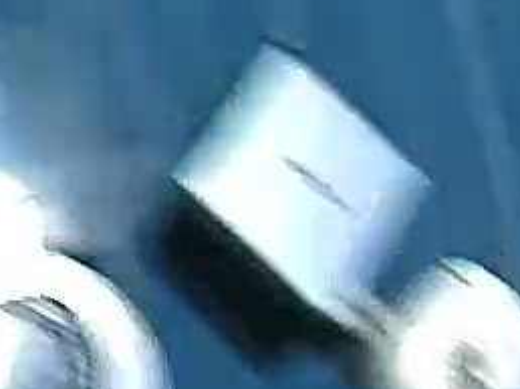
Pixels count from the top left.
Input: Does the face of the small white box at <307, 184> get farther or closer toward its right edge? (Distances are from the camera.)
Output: Farther.
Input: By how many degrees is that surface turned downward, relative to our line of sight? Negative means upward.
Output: -21
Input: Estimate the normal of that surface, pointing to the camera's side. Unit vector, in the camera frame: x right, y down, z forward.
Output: (0.38, -0.31, -0.87)
